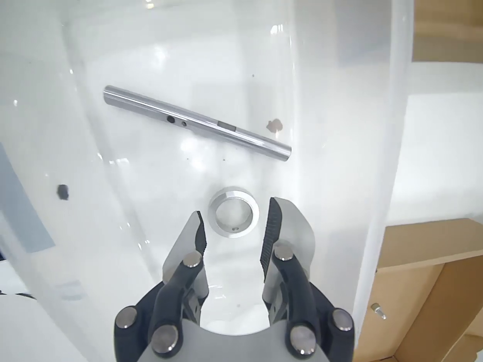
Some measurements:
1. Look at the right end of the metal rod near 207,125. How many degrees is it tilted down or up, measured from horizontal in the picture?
Down by 18 deg.
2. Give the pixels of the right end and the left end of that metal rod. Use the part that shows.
290,154 and 103,92
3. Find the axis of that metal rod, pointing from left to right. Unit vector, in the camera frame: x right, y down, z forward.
x=0.95, y=0.30, z=0.10
